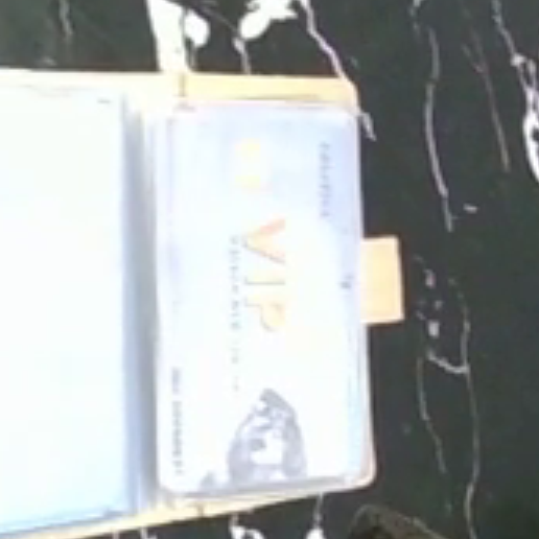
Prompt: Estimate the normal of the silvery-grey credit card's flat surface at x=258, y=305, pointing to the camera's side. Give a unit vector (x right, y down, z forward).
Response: [0.61, -0.02, -0.79]

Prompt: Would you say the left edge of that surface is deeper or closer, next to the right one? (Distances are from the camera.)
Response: closer

